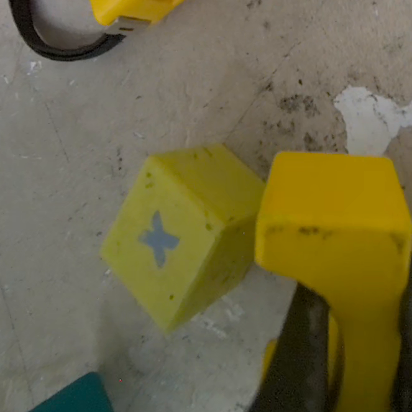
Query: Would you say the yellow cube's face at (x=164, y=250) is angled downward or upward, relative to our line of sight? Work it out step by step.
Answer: Normal (right, down, forward): x=-0.62, y=0.19, z=-0.76
Result: down
